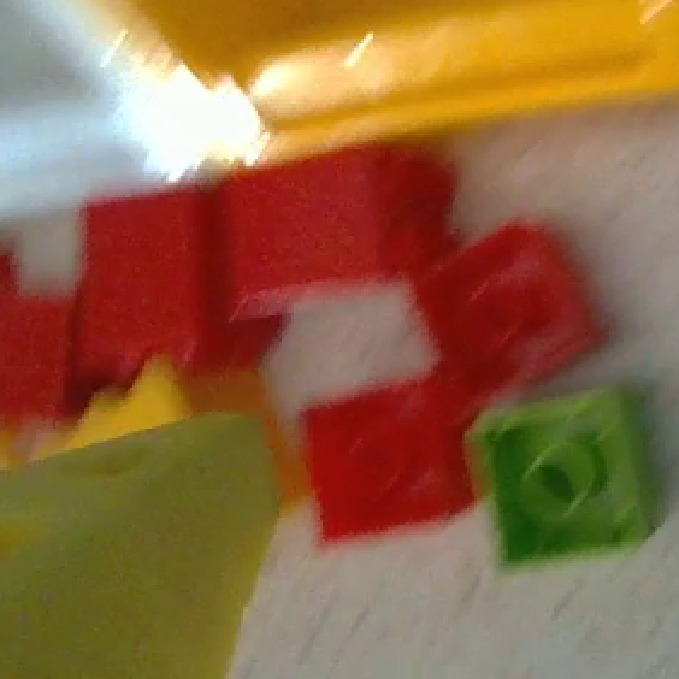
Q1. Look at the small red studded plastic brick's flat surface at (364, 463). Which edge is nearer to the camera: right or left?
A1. Right.

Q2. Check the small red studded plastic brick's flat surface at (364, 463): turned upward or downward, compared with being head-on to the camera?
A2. Down.

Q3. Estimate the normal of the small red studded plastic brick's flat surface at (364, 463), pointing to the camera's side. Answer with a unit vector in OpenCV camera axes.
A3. x=-0.50, y=0.11, z=-0.86

